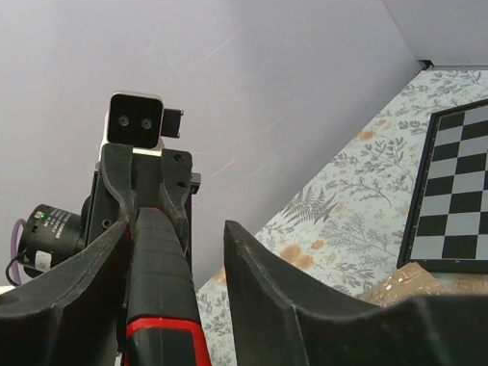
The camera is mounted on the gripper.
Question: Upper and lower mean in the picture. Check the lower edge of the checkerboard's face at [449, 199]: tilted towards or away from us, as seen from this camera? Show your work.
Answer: Normal (right, down, forward): [-0.59, -0.66, -0.47]
Result: Towards

